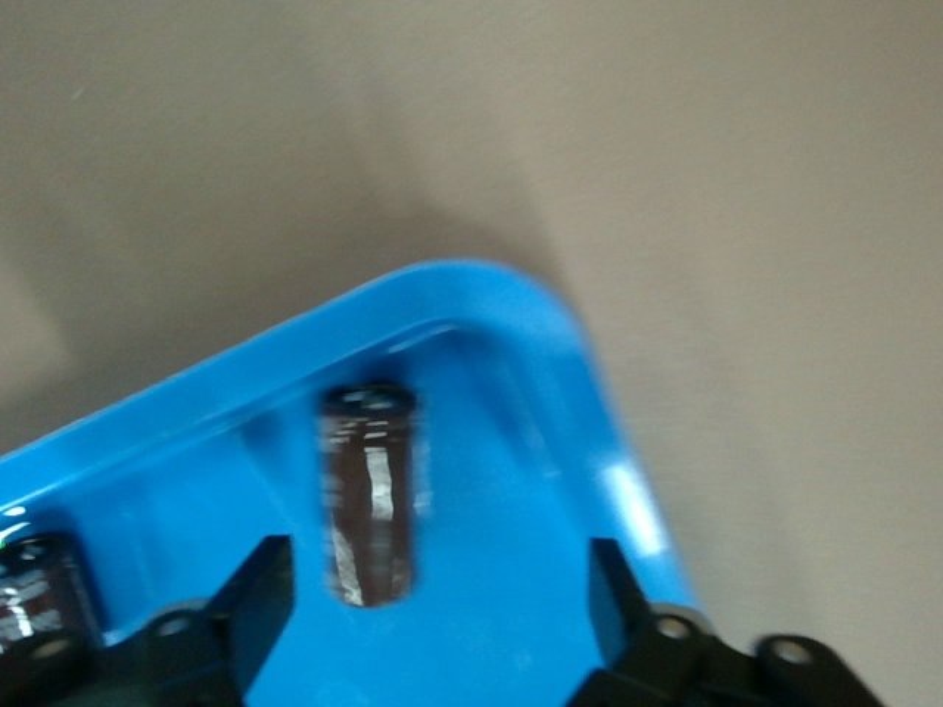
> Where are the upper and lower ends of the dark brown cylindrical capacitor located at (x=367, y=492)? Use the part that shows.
(x=363, y=385) and (x=372, y=606)
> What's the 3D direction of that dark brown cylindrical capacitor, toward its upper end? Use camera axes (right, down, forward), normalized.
[0.01, -0.97, -0.24]
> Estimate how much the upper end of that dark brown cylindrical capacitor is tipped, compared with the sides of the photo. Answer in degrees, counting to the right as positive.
-2
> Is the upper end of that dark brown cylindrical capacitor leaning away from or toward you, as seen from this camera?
toward
